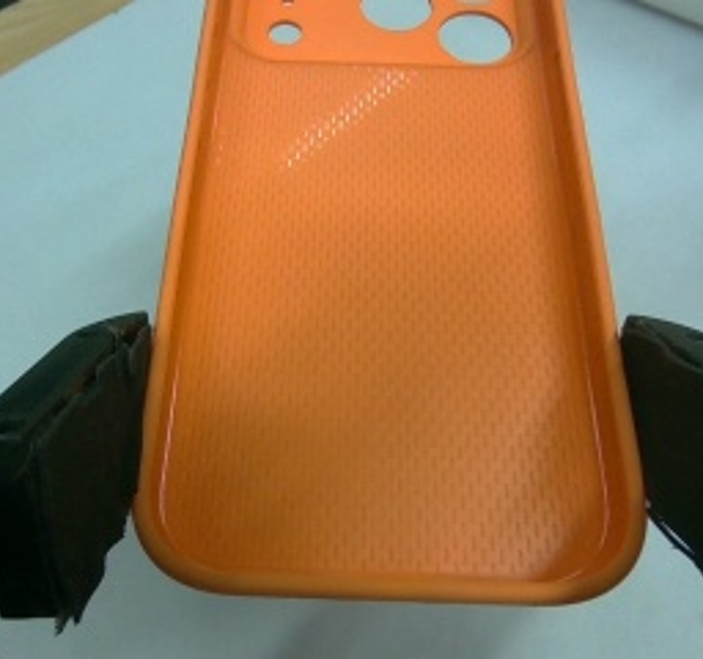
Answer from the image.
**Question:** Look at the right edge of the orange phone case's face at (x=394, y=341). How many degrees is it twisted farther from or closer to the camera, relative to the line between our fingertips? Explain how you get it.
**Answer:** Normal (right, down, forward): [0.02, -0.35, -0.93]
Line between the fingertips: [1.00, 0.00, 0.04]
Result: Closer by 1°.

